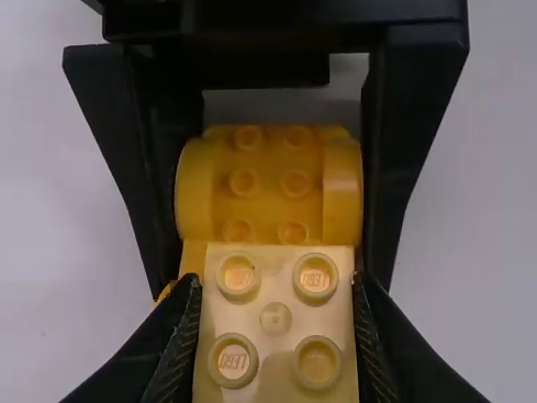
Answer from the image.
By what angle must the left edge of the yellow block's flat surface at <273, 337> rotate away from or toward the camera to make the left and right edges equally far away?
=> Turn it 2 deg toward the camera
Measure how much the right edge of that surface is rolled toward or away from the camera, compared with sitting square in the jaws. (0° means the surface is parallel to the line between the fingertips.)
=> 3 deg toward the camera
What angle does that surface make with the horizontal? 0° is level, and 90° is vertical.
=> 1 deg
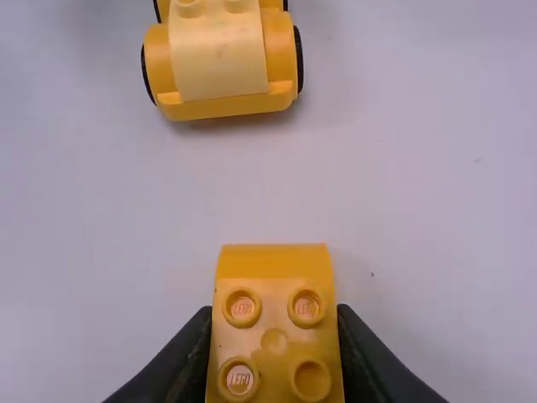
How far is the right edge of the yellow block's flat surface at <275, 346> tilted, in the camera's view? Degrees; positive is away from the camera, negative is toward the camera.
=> -2
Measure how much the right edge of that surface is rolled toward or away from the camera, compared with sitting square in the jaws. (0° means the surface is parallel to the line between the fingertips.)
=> 1 deg toward the camera
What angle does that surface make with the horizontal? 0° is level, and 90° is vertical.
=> 6 deg
